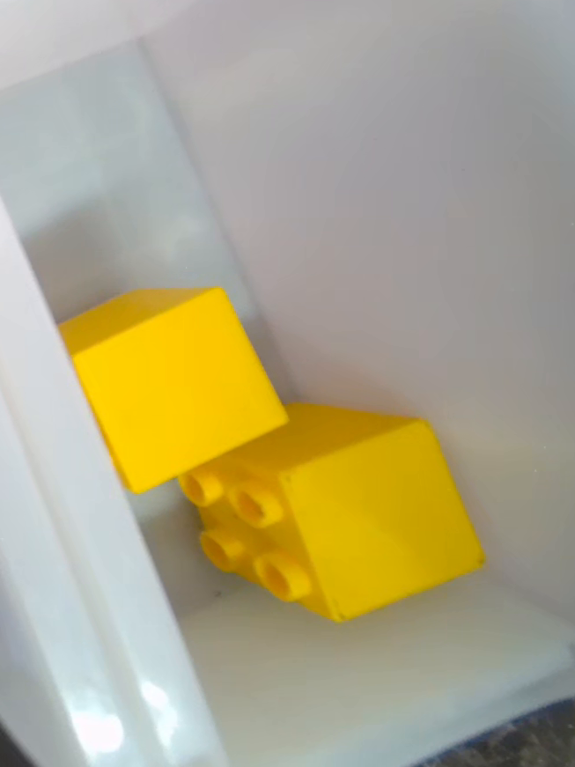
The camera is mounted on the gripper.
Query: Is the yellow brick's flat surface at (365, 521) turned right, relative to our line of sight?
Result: yep
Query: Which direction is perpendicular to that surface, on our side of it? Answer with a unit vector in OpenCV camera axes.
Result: (0.68, 0.04, -0.73)
